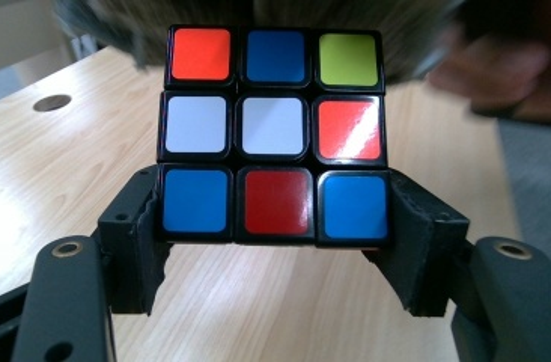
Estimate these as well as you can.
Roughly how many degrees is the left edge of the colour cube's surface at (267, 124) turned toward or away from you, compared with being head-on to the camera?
3° toward.
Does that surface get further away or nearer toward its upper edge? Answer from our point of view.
Further away.
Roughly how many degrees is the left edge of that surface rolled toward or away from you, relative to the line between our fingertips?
3° away.
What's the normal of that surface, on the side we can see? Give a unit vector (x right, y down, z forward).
(0.09, -0.11, -0.99)
